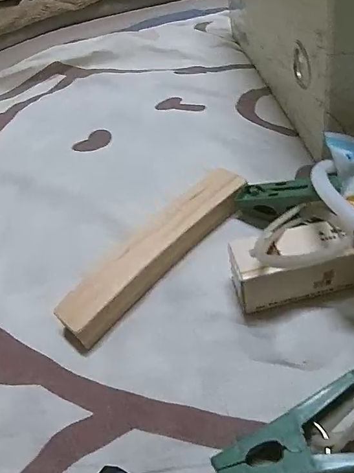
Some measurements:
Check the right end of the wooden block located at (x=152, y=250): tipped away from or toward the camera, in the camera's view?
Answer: away from the camera
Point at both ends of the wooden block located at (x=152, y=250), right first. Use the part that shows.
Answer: (x=243, y=178) and (x=68, y=330)
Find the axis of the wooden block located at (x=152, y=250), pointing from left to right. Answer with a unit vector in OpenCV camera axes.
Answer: (0.70, -0.59, 0.40)
